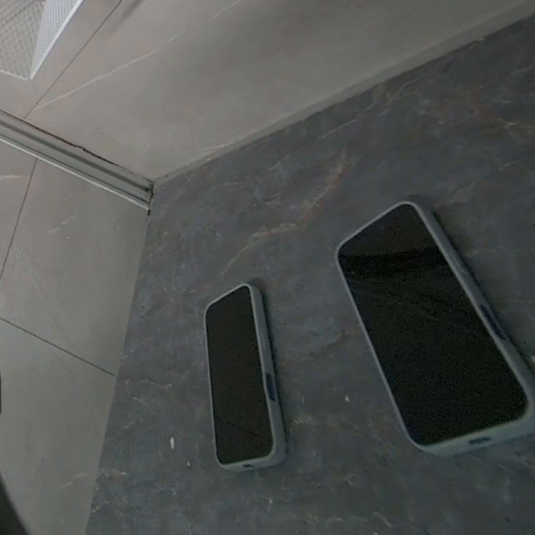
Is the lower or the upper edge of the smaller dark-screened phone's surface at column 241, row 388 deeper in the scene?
Upper
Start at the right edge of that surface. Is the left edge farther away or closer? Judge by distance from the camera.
Farther away
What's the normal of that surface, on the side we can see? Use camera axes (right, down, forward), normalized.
(-0.76, -0.32, -0.56)
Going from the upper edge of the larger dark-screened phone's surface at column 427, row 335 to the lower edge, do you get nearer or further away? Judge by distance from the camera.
Nearer
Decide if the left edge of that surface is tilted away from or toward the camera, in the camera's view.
Away
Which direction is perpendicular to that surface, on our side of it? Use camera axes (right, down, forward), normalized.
(-0.76, -0.32, -0.57)
